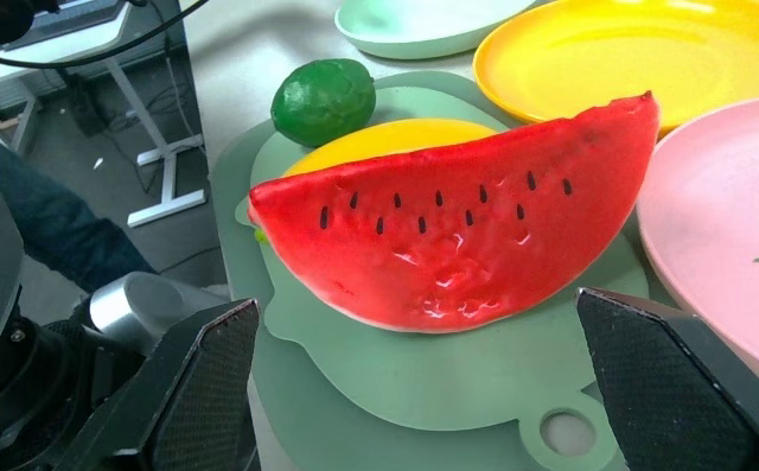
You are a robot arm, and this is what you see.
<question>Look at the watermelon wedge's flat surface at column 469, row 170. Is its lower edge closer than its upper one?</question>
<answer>no</answer>
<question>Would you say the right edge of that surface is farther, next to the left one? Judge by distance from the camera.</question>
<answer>yes</answer>
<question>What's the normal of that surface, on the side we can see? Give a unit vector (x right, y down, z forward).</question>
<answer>[0.09, 0.31, -0.95]</answer>
